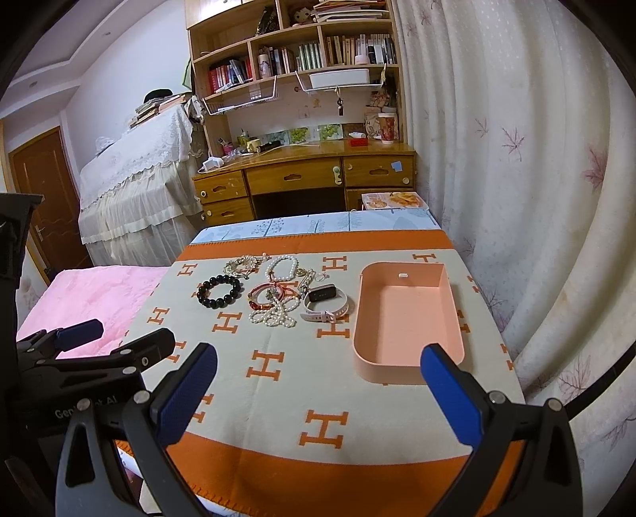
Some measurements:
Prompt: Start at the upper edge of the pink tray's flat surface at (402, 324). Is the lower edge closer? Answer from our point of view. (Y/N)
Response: Y

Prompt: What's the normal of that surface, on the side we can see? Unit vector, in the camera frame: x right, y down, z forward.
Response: [-0.12, -0.80, -0.58]

